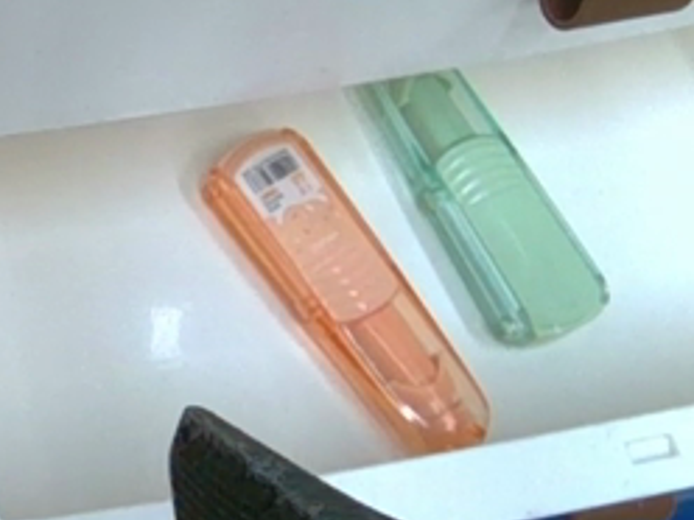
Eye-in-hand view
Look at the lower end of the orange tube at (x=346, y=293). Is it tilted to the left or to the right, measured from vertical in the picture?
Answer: Right
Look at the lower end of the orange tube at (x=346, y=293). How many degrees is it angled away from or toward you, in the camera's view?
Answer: Away by 3 deg
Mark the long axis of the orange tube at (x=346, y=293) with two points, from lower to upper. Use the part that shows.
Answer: (x=463, y=450) and (x=236, y=146)
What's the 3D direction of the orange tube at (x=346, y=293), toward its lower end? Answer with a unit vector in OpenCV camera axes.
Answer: x=0.58, y=0.82, z=0.04
